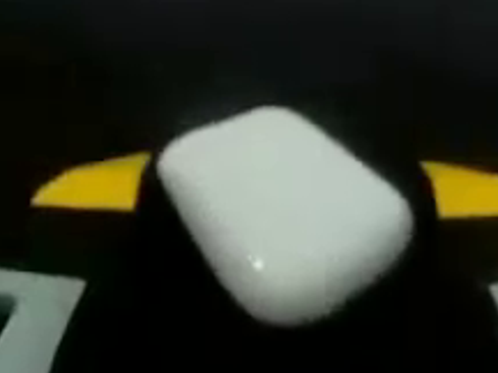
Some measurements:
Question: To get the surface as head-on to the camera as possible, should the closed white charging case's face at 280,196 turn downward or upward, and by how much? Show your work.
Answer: Normal (right, down, forward): x=-0.05, y=-0.60, z=-0.80
Result: turn it 35 degrees downward

